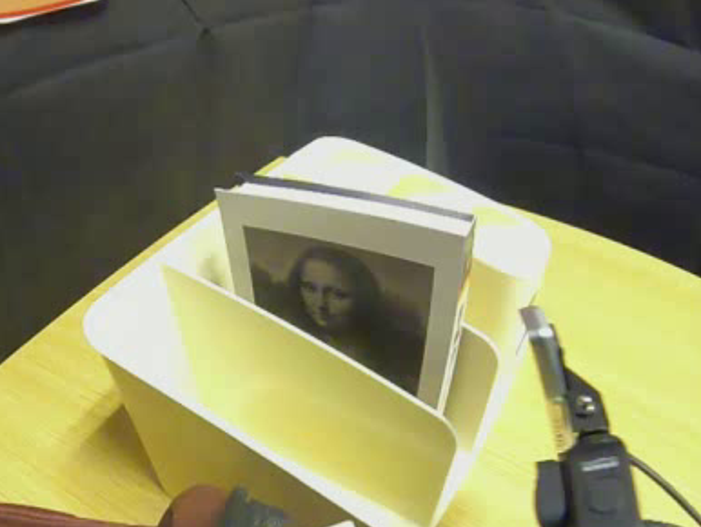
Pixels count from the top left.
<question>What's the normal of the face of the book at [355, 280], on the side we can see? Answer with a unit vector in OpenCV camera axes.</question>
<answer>(-0.46, 0.45, -0.77)</answer>
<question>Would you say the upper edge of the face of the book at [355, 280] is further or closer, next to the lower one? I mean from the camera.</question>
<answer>Closer</answer>
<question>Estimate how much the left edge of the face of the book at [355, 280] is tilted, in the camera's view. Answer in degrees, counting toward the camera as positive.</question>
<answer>-31</answer>
